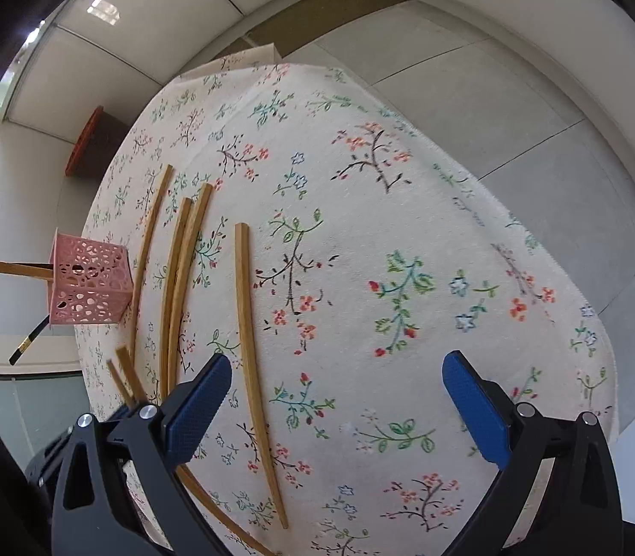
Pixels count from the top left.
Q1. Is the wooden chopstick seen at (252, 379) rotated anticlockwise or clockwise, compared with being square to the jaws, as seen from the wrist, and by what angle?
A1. Anticlockwise by 6 degrees

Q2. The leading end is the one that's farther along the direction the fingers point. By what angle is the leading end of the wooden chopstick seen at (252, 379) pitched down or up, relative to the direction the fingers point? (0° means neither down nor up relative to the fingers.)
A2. Up by 69 degrees

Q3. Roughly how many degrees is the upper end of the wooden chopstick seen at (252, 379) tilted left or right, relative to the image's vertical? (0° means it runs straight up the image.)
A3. Left by 8 degrees

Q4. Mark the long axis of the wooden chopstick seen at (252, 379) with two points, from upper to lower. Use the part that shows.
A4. (242, 222) and (285, 528)

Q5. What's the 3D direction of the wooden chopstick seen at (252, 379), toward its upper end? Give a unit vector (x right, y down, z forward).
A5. [-0.08, -0.99, 0.13]

